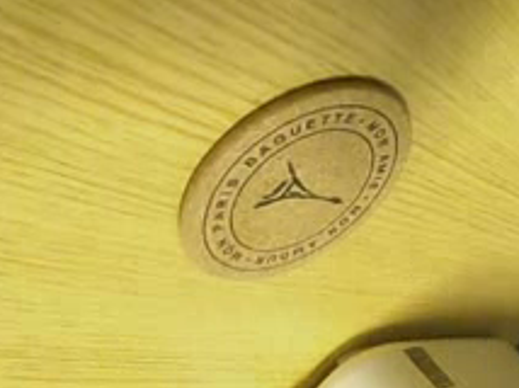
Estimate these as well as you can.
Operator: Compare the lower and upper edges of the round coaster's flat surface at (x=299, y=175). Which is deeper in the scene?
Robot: Lower
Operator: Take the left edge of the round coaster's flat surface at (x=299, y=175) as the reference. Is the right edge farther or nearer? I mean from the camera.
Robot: Farther
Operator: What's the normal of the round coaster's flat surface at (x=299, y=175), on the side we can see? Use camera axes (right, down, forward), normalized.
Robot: x=0.54, y=0.52, z=-0.66
